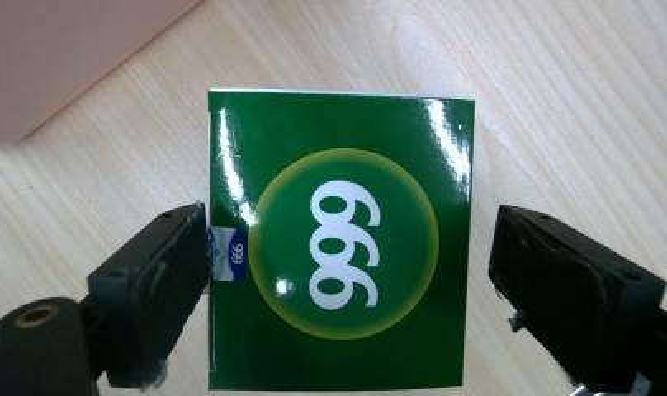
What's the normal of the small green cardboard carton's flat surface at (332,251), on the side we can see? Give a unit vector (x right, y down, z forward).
[0.11, 0.04, -0.99]
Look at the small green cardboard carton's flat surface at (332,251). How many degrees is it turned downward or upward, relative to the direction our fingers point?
15° up
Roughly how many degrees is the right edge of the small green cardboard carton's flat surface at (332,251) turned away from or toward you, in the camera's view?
6° away
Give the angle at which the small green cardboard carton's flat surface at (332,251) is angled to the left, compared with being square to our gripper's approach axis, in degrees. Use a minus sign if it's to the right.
-3
